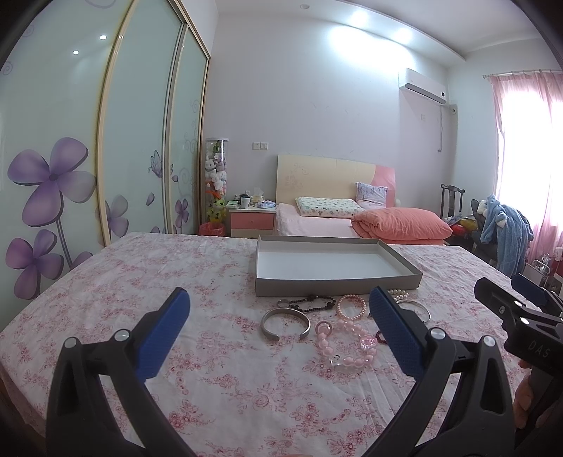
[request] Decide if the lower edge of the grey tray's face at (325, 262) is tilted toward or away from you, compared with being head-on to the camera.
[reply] toward me
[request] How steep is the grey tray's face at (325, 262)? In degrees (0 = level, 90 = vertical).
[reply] 1 degree
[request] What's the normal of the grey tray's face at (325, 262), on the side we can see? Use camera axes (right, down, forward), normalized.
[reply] (0.07, -0.94, -0.32)
